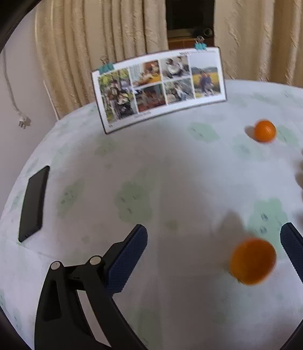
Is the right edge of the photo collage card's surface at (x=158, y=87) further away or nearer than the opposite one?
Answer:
further away
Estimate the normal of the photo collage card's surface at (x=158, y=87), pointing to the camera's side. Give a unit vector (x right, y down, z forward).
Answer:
x=0.13, y=0.40, z=-0.91
